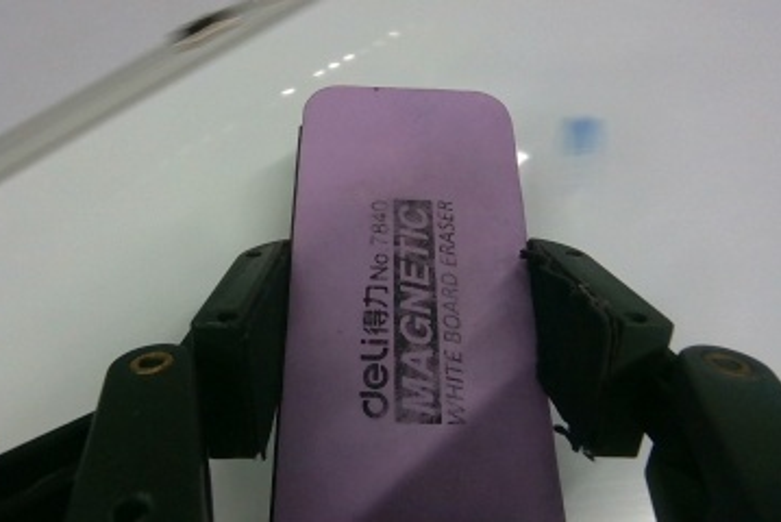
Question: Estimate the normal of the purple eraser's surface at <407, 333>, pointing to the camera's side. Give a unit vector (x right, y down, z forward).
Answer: [0.08, -0.39, -0.92]

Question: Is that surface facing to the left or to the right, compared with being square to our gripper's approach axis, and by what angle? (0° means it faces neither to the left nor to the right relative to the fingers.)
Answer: Right by 2 degrees.

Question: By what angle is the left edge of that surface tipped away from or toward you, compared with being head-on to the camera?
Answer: Toward by 7 degrees.

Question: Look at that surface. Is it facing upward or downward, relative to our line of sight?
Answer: Up.

